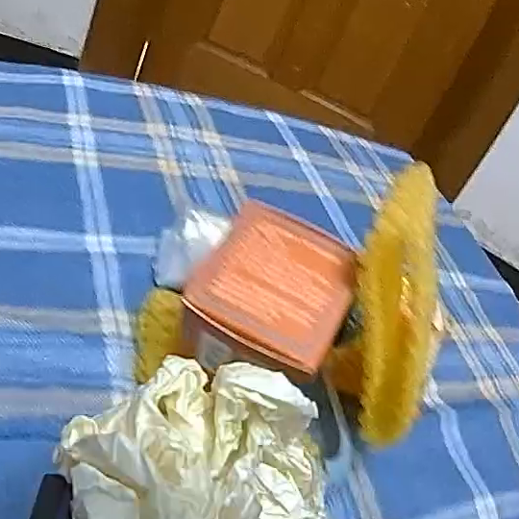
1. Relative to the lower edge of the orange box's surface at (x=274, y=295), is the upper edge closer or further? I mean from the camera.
further
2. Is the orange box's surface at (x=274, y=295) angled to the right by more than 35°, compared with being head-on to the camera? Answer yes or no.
no
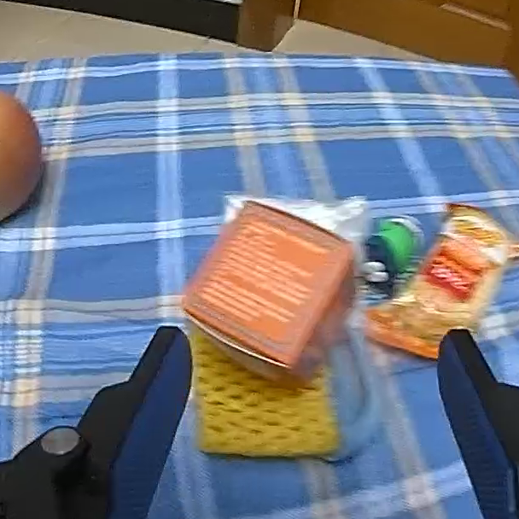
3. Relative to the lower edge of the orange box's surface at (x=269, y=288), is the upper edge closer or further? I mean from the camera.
further
